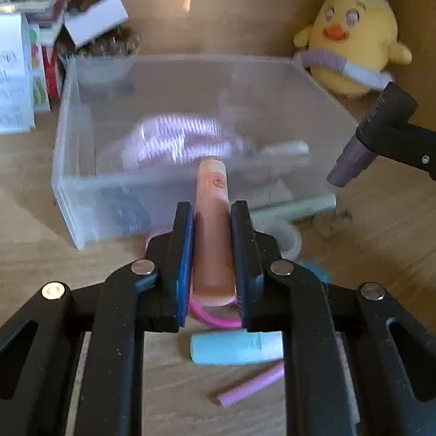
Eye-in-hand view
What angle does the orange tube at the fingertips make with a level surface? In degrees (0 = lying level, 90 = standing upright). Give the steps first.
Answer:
Ends: lower 212,306; upper 212,157
Axis, upper to lower (right, down, forward): [0.01, 0.78, -0.62]
Up: [0.17, -0.55, -0.81]
Result: 4 deg
